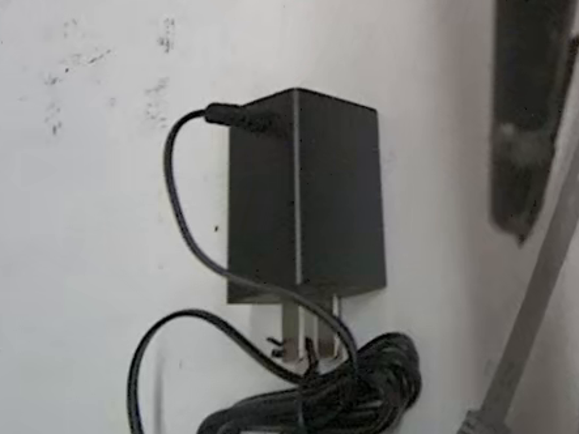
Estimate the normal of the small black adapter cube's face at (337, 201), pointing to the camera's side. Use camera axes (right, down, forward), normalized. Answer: (0.69, -0.16, -0.71)
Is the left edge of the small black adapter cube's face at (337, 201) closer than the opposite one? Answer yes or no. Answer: yes
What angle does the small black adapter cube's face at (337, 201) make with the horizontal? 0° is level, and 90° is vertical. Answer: 88°
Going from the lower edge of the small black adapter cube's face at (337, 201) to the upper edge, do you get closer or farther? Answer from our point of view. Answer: farther
